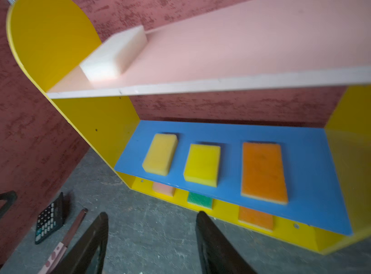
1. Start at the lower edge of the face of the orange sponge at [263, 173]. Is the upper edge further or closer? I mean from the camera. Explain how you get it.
Normal (right, down, forward): x=-0.24, y=-0.63, z=-0.74
Result: further
